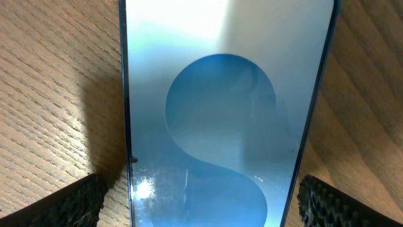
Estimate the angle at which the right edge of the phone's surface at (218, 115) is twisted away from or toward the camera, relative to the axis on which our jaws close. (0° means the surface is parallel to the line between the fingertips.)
Away from the camera by 3°
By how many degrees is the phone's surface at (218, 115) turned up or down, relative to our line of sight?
Down by 19°
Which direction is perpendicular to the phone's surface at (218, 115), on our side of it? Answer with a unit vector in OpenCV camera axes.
x=0.05, y=0.31, z=-0.95
